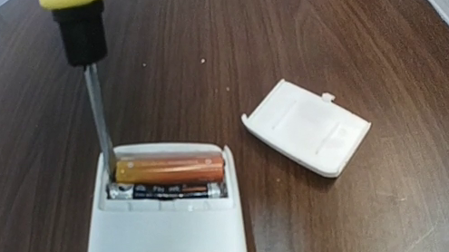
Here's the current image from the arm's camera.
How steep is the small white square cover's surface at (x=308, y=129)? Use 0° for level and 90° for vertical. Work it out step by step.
Normal (right, down, forward): x=-0.22, y=-0.59, z=-0.77
Up: x=-0.26, y=-0.57, z=-0.78
Result: 3 degrees

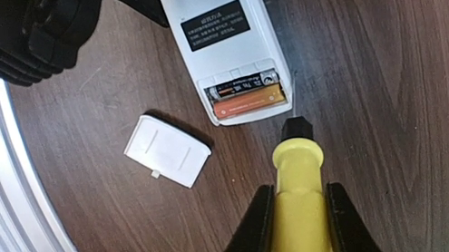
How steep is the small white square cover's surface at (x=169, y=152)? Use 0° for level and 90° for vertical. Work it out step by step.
Normal (right, down, forward): x=0.01, y=0.31, z=-0.95
Up: x=0.06, y=0.28, z=-0.96
Result: 3 degrees

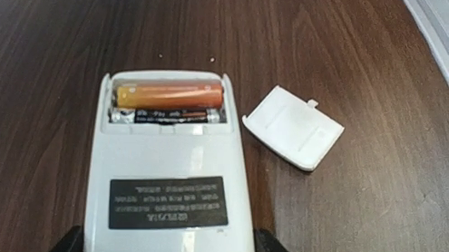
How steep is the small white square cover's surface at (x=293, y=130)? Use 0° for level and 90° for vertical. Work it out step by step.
Normal (right, down, forward): x=-0.15, y=-0.52, z=-0.84
Up: x=-0.20, y=-0.48, z=-0.85
Result: 4 degrees

